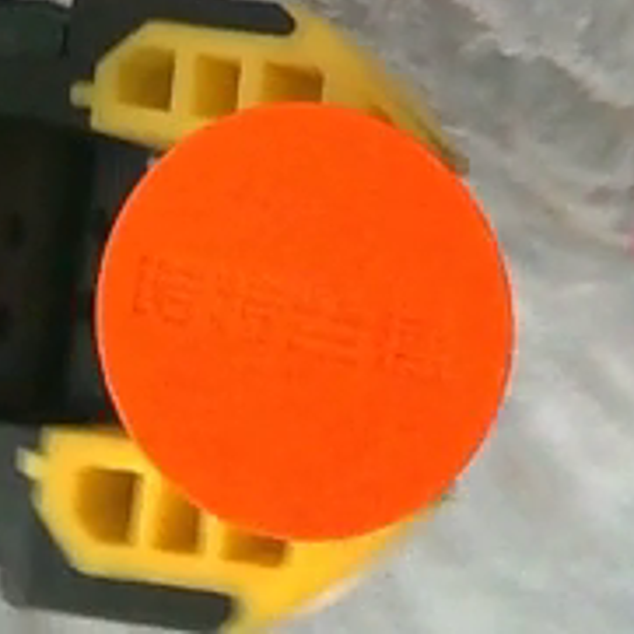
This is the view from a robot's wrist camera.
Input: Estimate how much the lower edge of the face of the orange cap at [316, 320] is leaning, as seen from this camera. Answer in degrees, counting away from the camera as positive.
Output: 1
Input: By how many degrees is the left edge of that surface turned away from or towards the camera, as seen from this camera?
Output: Away by 2 degrees
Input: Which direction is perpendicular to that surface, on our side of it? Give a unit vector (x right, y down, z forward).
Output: [-0.03, 0.02, -1.00]
